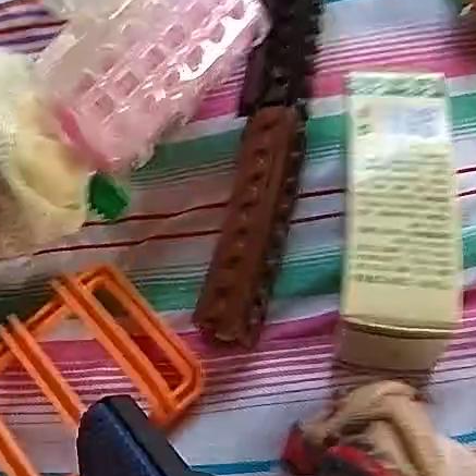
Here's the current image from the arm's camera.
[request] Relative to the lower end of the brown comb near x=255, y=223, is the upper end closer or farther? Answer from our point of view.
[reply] Farther
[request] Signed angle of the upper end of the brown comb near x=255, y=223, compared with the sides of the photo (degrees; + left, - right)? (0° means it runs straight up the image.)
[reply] -13
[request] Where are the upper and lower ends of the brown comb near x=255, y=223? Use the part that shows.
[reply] x=279, y=101 and x=223, y=343
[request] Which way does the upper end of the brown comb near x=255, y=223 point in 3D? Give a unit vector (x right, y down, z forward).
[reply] [0.25, -0.92, 0.30]
